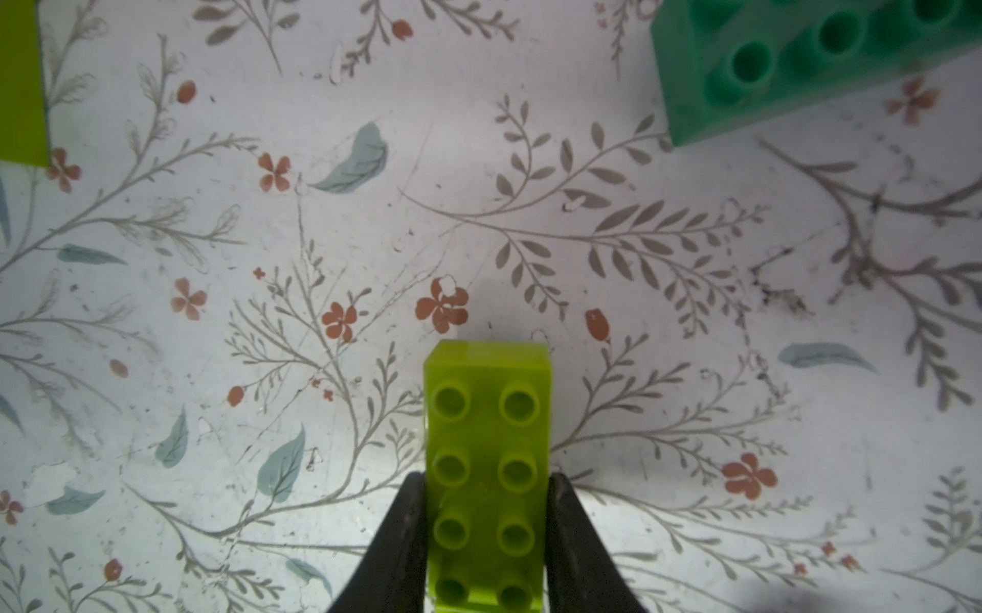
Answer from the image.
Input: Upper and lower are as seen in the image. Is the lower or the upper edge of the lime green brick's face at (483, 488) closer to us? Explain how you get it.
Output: Normal (right, down, forward): (-0.06, 0.12, -0.99)
Result: upper
